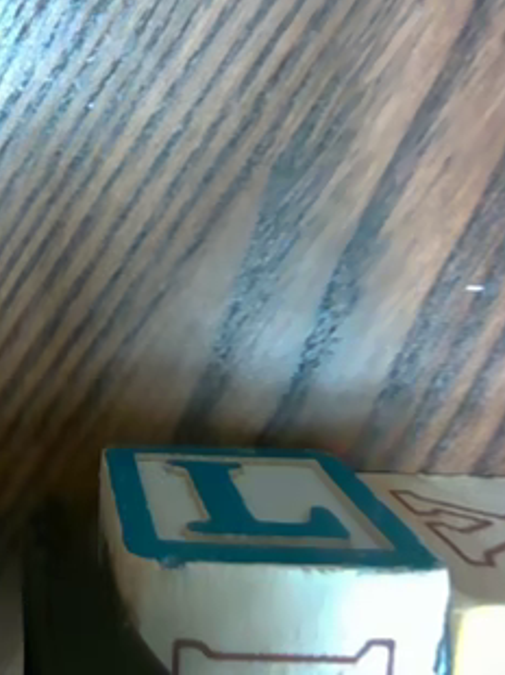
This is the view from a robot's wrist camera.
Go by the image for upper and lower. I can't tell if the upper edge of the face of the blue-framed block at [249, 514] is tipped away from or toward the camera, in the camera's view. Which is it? Away from the camera.
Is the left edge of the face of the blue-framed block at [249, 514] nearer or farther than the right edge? Nearer.
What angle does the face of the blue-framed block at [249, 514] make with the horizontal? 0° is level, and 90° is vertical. 85 deg.
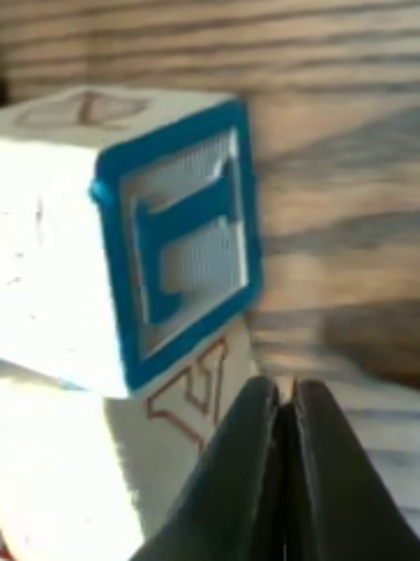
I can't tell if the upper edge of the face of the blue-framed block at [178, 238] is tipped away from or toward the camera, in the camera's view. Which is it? Toward the camera.
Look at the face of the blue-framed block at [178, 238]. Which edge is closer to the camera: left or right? The left edge.
